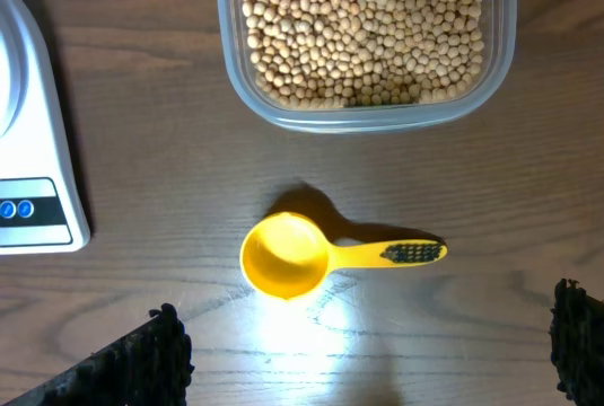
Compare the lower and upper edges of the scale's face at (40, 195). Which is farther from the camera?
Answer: Lower.
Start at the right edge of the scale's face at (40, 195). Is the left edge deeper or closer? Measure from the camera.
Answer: Deeper.
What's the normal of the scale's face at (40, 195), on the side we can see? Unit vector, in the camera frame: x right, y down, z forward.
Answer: (-0.16, 0.29, -0.94)
